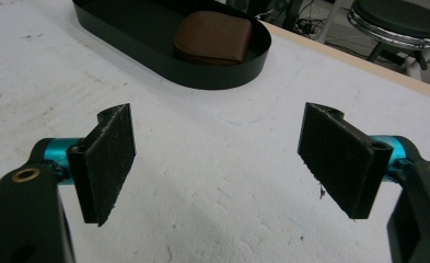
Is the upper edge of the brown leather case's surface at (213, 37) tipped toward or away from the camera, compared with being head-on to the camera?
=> Away from the camera.
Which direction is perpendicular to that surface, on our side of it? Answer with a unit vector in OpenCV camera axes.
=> x=0.11, y=-0.62, z=-0.78
